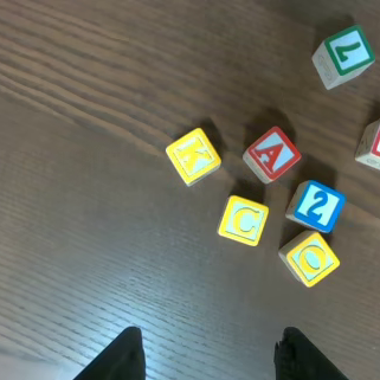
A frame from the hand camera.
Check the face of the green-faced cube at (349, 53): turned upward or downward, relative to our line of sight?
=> upward
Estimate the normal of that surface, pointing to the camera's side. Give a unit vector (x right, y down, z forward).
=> [-0.06, -0.08, -0.99]
